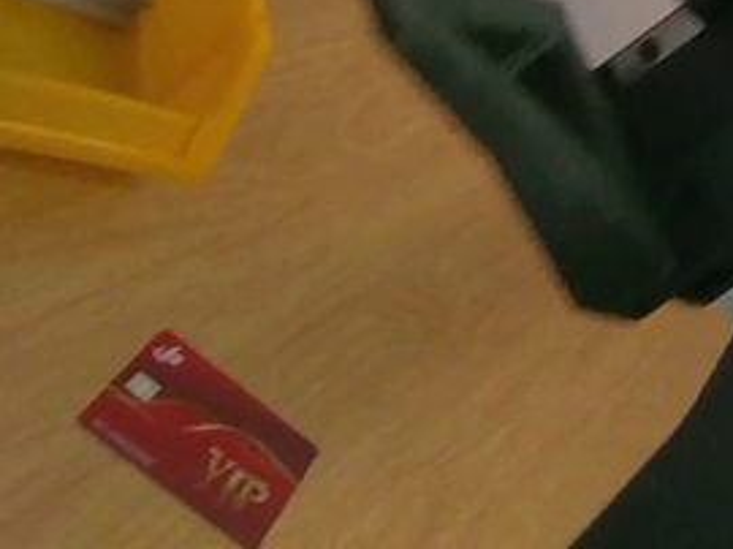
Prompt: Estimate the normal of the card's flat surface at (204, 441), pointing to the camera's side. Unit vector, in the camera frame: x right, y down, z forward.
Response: (0.56, -0.51, -0.65)

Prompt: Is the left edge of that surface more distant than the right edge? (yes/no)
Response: no

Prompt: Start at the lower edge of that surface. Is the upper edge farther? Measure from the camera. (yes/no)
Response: yes

